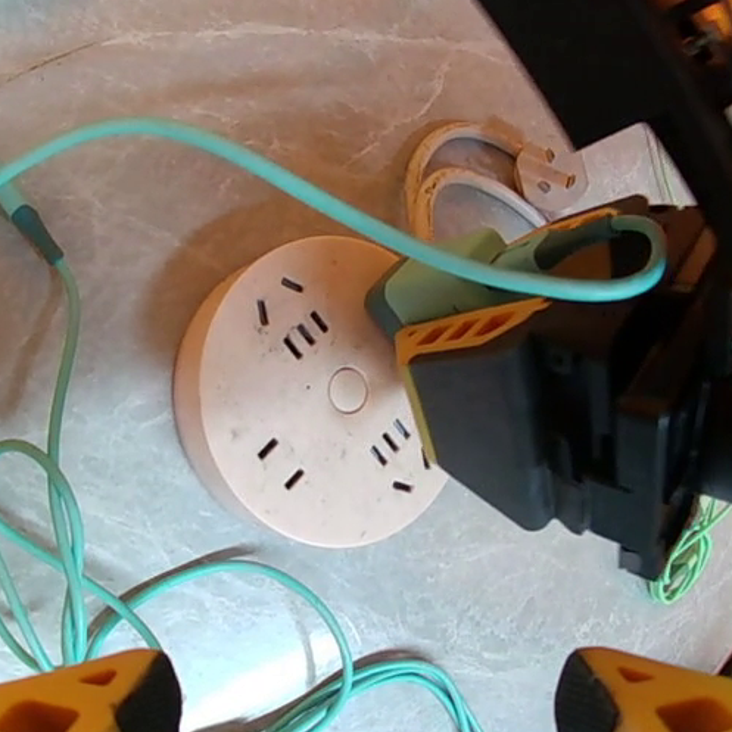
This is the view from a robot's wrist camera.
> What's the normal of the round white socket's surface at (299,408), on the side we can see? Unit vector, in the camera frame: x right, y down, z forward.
[0.52, -0.08, -0.85]
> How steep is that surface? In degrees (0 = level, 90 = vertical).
1 deg
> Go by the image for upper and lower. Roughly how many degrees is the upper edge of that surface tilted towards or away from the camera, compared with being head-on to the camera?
Away by 1 deg
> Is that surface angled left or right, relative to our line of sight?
Right
